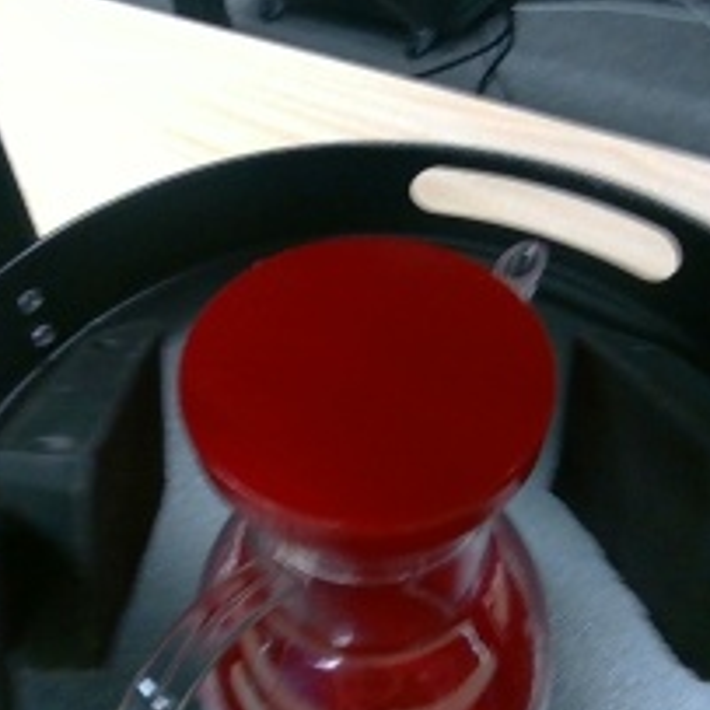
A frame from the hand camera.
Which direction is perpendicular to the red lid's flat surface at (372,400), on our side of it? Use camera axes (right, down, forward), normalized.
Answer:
x=0.00, y=-0.61, z=-0.80
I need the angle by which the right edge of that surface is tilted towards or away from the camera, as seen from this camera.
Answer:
1 degree away from the camera.
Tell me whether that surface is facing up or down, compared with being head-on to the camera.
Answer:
Up.
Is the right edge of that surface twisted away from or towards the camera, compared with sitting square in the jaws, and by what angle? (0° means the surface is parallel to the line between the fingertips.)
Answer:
4 degrees towards the camera.
